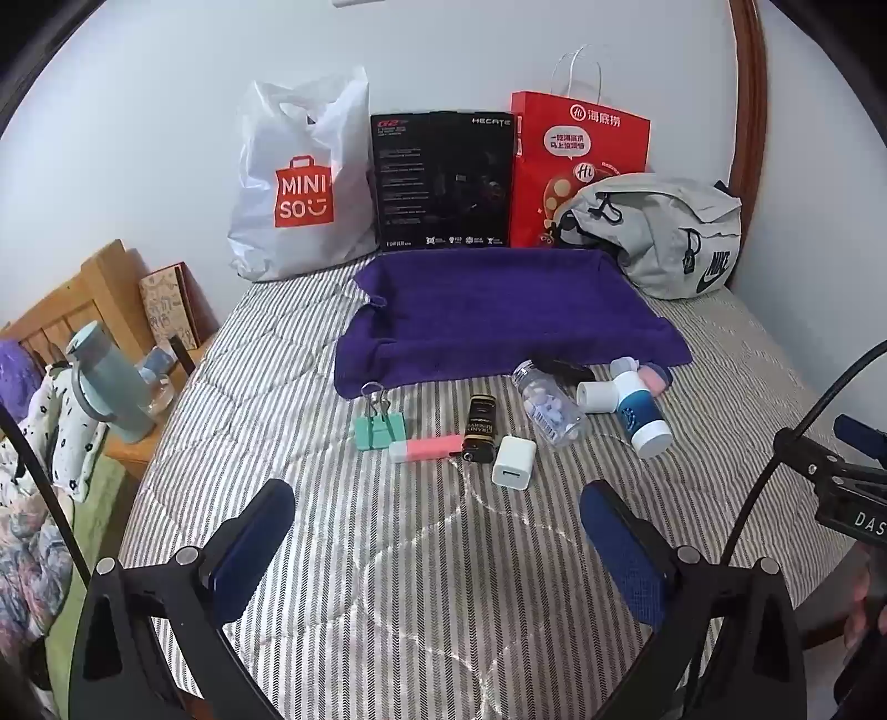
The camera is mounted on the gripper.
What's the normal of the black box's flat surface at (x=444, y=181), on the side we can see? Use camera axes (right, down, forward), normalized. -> [0.04, 0.66, -0.75]
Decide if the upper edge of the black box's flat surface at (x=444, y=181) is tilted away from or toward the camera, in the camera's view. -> Toward
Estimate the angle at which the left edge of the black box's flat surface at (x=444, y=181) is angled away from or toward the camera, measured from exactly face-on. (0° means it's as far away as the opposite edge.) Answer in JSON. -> {"direction": "toward", "degrees": 3}
